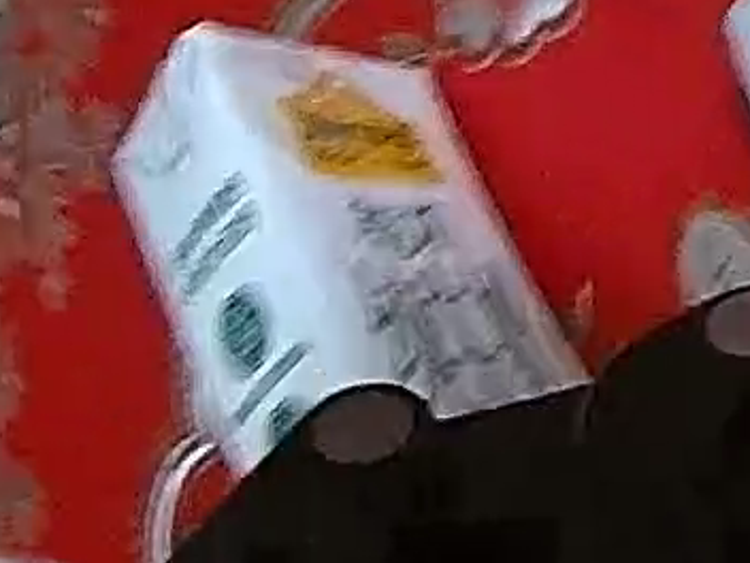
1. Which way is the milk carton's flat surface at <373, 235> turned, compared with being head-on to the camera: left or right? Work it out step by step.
Normal (right, down, forward): x=0.48, y=-0.61, z=-0.64
Result: Right.
